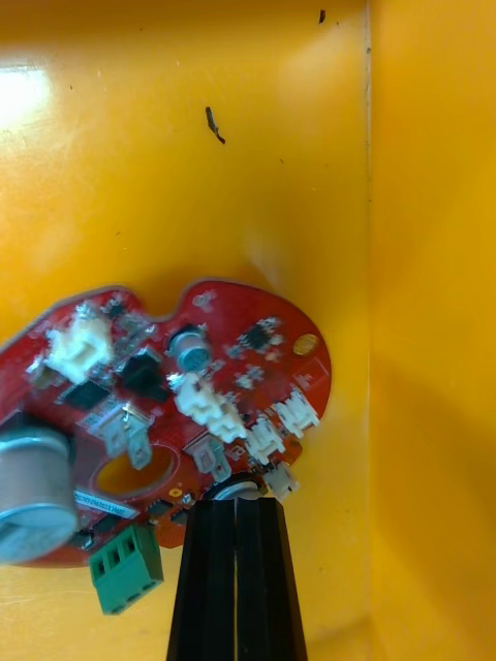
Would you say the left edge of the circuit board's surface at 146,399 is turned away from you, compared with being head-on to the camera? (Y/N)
N
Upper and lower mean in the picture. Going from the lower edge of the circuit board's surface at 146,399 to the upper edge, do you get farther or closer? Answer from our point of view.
closer
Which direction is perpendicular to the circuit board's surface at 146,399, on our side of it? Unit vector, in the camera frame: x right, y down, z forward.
(0.32, 0.47, -0.82)
